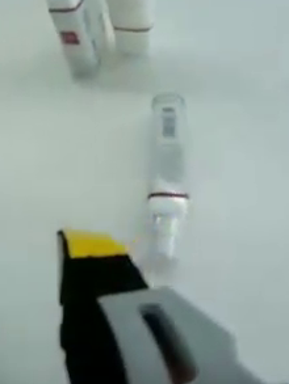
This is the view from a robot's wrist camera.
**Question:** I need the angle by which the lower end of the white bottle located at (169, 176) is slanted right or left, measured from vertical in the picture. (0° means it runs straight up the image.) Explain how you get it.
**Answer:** Ends: lower (163, 257); upper (163, 94)
Result: 0 deg.

